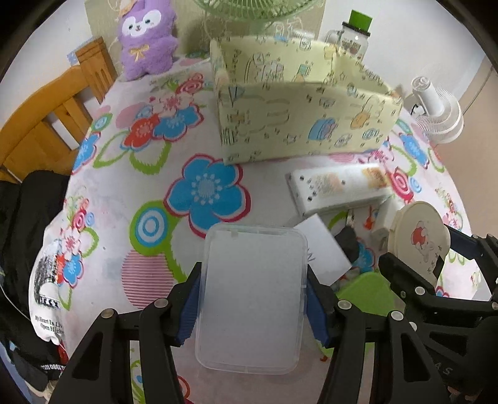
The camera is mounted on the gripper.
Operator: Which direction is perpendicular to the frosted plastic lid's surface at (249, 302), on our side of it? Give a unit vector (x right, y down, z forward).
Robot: x=-0.01, y=-0.44, z=-0.90
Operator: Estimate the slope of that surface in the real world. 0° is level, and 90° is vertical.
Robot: 3 deg.
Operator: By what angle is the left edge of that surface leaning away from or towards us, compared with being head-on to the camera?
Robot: 0 deg.
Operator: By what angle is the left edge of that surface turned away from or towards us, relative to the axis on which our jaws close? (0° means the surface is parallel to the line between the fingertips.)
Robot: Away by 1 deg.
